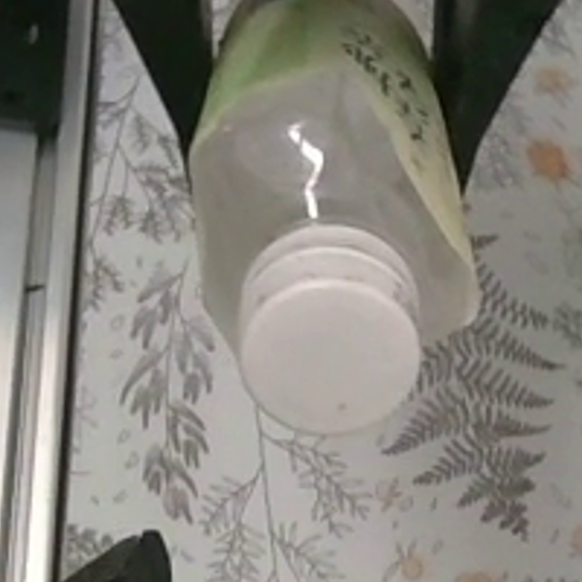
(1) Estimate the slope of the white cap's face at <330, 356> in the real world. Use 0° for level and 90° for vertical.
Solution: 45 degrees
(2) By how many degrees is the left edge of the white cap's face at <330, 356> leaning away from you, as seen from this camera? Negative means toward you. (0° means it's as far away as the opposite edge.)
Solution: -3
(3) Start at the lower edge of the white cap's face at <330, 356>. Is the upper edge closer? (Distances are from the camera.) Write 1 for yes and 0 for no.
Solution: 1
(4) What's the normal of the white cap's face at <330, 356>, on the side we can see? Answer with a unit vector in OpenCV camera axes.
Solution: (0.02, 0.36, -0.93)
